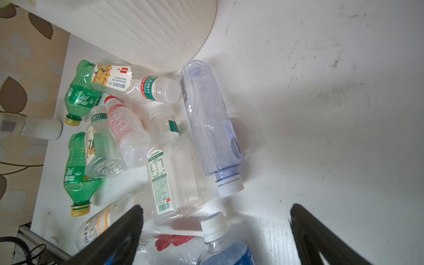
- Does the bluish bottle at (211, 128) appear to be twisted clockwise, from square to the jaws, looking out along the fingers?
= no
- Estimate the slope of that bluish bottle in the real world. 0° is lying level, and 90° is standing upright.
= 2 deg
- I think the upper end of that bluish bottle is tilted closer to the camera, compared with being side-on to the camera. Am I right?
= no
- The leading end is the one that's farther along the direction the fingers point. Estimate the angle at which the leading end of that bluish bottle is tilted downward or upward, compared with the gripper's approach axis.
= up by 45 deg
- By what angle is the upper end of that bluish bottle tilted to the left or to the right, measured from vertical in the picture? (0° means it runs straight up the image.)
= left by 17 deg
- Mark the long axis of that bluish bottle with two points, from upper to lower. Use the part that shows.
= (190, 61) and (232, 194)
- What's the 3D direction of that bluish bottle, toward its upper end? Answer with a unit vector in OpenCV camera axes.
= (-0.30, -0.91, 0.28)
